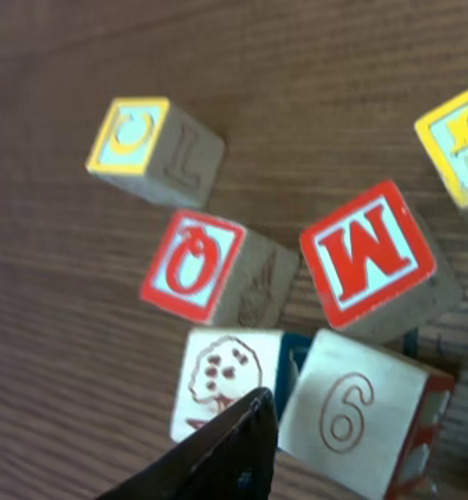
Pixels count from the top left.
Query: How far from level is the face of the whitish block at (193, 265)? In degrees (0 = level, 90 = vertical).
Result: 1 degree.
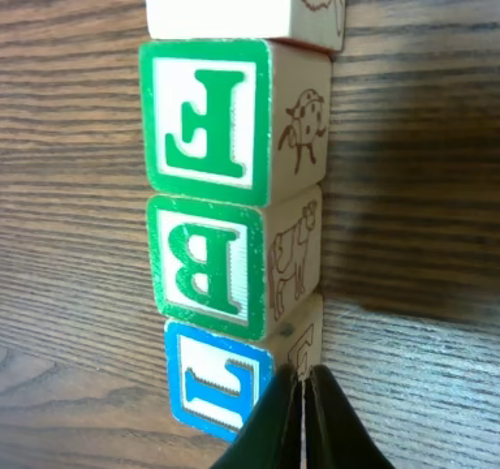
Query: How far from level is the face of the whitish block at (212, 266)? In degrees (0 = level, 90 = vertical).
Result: 1 degree.
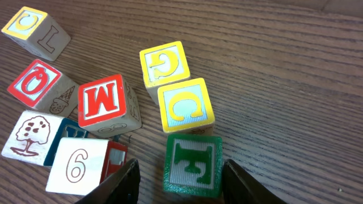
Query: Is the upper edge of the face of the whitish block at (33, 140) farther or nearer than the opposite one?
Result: Farther.
